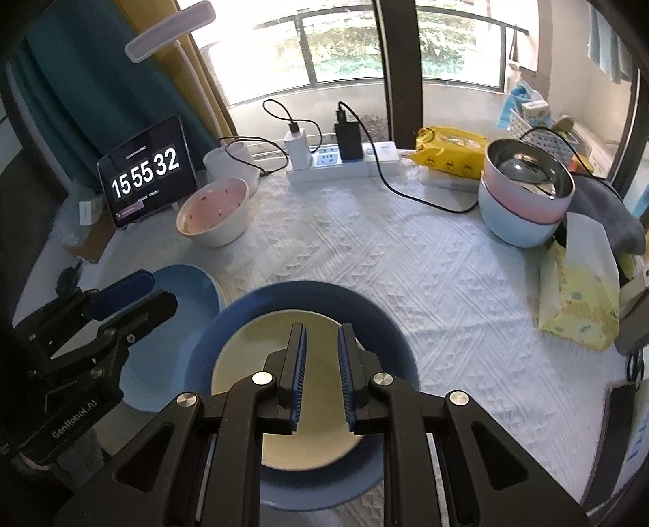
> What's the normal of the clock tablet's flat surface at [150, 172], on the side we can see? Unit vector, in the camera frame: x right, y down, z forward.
(0.12, 0.39, -0.92)
